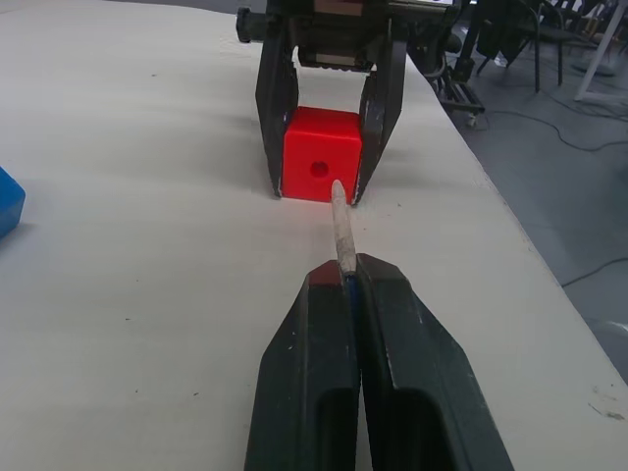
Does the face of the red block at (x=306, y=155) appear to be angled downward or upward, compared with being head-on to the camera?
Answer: down
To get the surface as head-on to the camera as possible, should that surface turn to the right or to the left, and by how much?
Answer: turn it right by 7°
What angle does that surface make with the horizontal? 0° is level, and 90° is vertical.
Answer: 87°
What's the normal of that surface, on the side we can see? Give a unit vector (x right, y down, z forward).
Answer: (-0.09, 0.57, -0.82)
